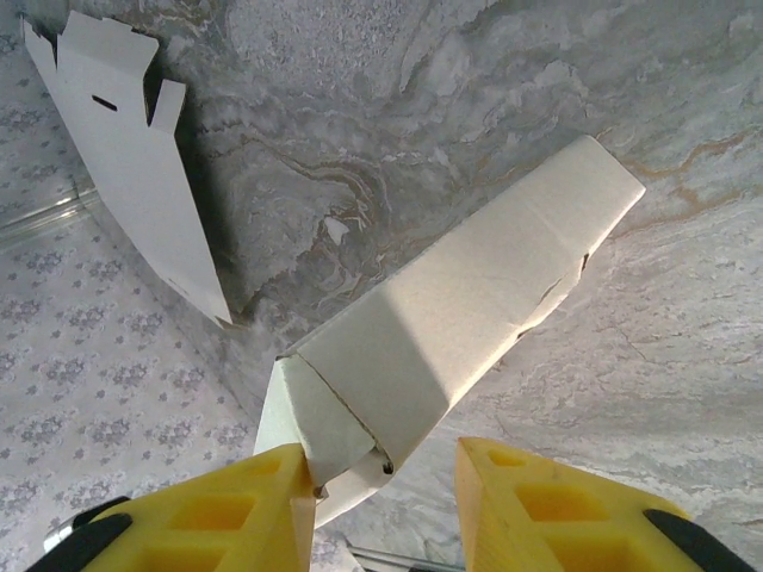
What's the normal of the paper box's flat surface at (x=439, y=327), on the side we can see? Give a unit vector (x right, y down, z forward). (0.22, -0.48, -0.85)
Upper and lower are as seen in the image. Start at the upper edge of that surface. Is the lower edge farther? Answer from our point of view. No
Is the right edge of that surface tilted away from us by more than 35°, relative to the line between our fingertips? No
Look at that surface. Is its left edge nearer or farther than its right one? Nearer
